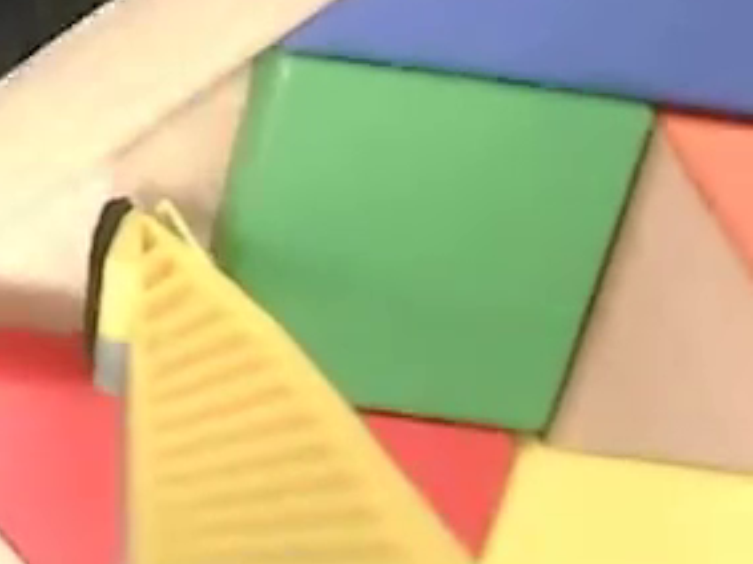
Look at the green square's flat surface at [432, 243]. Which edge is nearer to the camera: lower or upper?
Upper

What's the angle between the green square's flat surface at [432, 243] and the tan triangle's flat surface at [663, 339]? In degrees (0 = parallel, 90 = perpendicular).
1°

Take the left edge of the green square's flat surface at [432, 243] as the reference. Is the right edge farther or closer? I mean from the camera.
Farther

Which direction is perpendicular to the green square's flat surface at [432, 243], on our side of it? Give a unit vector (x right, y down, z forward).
[0.30, 0.45, -0.84]

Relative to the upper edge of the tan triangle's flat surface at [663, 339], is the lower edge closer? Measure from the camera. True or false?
False

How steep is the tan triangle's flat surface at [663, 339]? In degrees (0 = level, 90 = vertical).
1°

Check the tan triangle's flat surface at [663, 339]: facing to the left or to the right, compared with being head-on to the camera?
Right

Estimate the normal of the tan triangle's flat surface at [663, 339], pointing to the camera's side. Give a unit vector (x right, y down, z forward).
[0.29, 0.46, -0.84]

